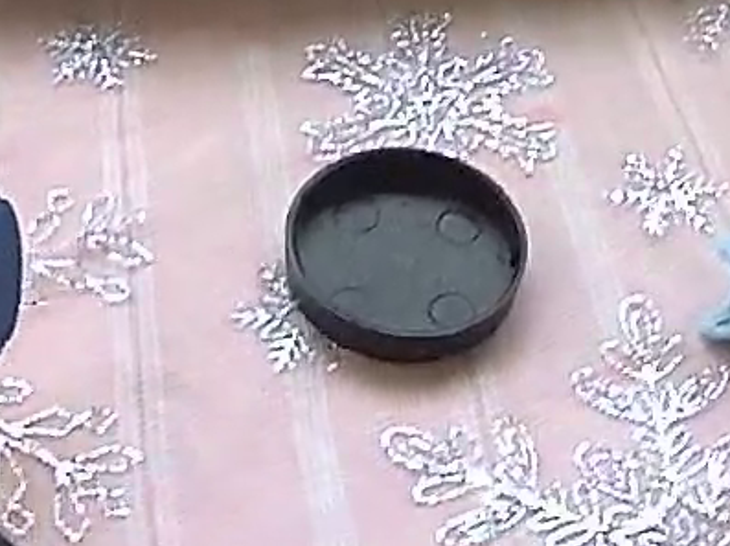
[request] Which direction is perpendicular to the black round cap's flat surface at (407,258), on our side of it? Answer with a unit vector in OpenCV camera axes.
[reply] [0.06, -0.60, -0.80]
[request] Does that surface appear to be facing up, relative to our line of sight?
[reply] yes
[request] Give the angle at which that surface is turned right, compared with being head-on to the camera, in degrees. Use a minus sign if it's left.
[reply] 6
